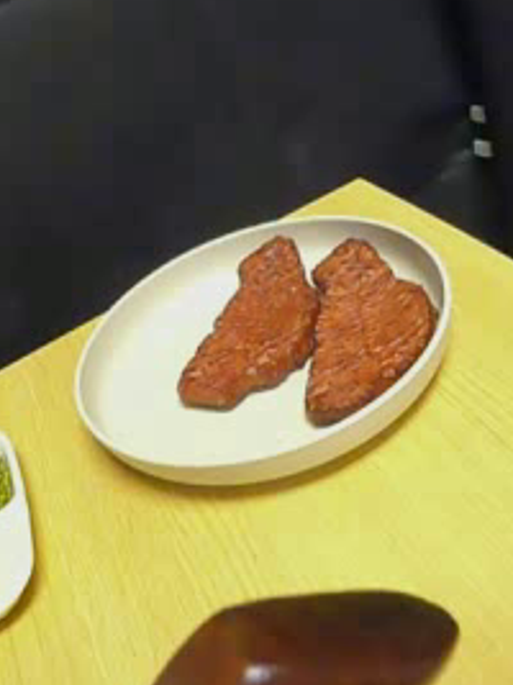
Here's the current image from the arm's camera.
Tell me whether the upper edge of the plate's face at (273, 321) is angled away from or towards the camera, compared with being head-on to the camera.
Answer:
Away from the camera
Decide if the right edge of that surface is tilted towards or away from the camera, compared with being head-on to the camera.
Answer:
Towards the camera
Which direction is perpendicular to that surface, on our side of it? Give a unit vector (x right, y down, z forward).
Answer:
(-0.42, -0.67, -0.61)
